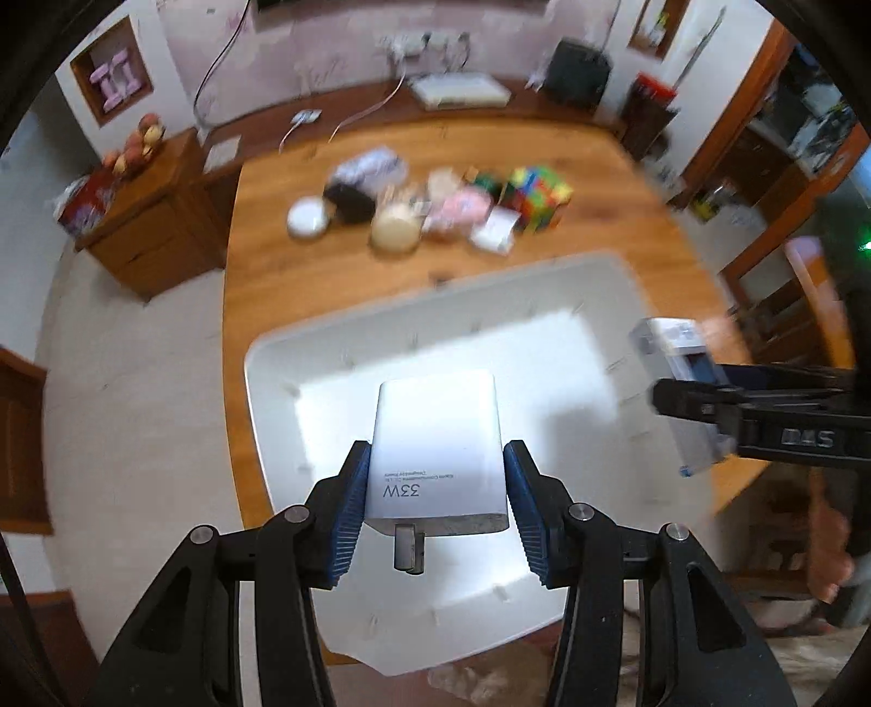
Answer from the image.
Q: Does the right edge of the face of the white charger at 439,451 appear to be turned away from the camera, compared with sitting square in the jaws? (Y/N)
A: N
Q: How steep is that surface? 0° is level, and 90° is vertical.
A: 21°
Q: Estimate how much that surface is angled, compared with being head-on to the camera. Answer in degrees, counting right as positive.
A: -9
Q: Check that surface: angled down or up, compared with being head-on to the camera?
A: Up
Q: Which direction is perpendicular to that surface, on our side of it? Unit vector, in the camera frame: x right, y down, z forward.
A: [-0.16, -0.60, -0.78]
